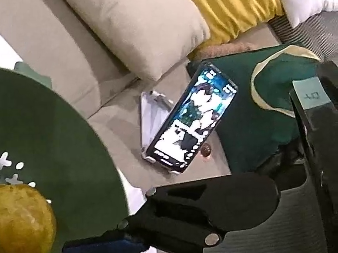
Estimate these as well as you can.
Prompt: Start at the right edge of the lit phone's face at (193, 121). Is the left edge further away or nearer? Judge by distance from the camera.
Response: Nearer.

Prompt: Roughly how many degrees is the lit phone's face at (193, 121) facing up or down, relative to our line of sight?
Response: 28° down.

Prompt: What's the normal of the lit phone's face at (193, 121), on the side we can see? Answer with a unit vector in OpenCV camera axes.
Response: [0.37, 0.43, -0.82]

